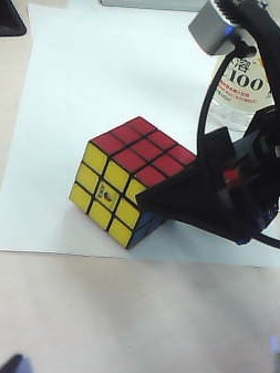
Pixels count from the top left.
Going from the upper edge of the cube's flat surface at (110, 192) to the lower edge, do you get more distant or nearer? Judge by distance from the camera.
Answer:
More distant.
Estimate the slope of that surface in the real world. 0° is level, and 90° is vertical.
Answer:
83 deg.
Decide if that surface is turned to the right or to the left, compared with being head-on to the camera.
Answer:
To the left.
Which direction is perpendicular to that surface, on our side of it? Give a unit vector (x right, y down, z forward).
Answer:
x=-0.63, y=0.37, z=-0.68
